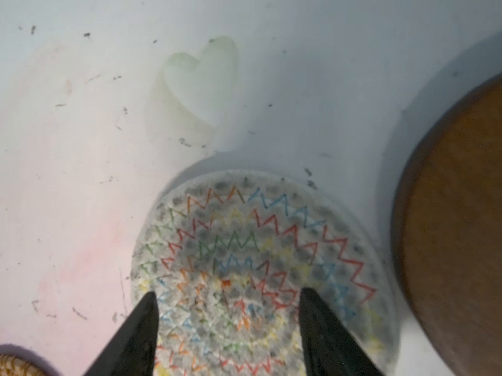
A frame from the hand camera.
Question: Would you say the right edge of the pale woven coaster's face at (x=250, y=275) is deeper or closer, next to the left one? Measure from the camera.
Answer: Closer

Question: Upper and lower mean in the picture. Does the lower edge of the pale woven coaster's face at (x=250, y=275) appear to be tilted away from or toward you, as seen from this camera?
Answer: Away

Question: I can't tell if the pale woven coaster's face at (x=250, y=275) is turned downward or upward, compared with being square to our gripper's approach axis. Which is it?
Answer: Up

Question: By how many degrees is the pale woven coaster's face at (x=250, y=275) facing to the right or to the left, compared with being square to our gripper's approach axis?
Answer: 20 degrees left

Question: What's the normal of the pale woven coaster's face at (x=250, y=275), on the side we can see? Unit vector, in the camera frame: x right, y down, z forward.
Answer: x=-0.23, y=0.20, z=-0.95

